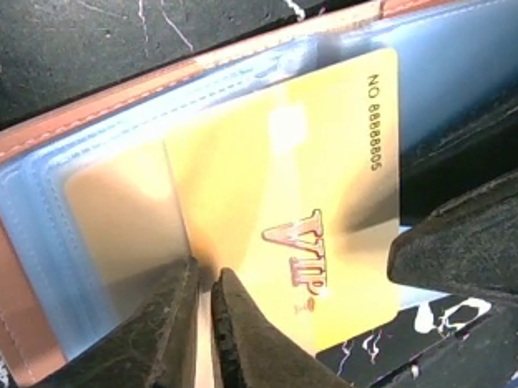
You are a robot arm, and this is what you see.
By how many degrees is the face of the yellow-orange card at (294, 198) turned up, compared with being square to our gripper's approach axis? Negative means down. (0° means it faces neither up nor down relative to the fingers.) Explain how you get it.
Normal (right, down, forward): x=0.43, y=0.48, z=-0.76
Fingers: x=-0.04, y=-0.76, z=0.64
Result: 19
